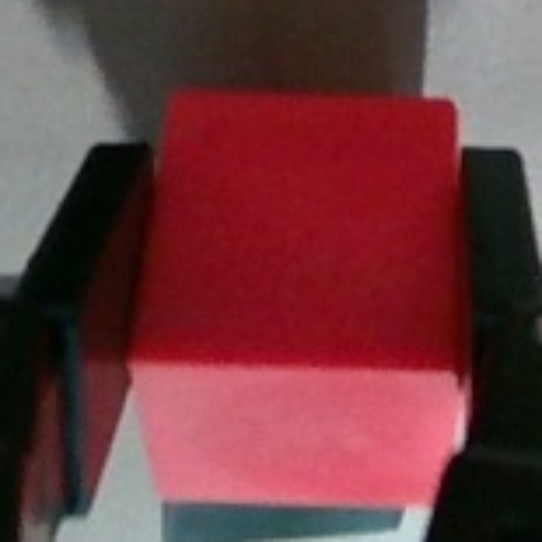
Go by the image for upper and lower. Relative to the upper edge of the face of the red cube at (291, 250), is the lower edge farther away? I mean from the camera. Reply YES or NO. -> NO
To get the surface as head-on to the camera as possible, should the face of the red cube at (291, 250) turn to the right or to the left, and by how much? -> turn it 3° right
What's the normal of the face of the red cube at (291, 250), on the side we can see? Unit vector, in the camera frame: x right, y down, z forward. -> x=-0.05, y=-0.46, z=-0.89
